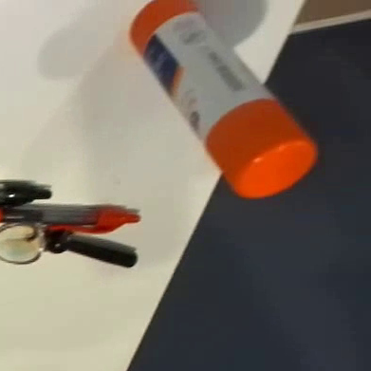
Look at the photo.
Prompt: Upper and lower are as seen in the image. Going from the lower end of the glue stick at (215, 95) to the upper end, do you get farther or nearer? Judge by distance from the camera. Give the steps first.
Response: Ends: upper (145, 6); lower (288, 187)
Axis, lower to upper (right, down, forward): [-0.43, -0.69, 0.58]
Result: farther

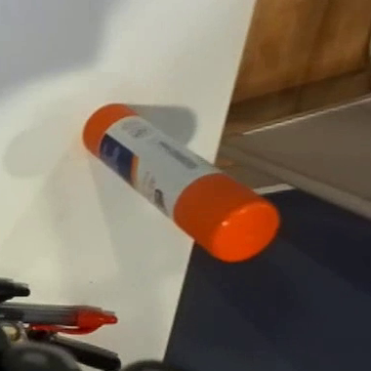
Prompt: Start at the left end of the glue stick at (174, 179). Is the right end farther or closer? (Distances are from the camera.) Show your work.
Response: Ends: right (262, 250); left (93, 113)
Axis, left to right (right, down, forward): [0.54, 0.49, -0.69]
Result: closer

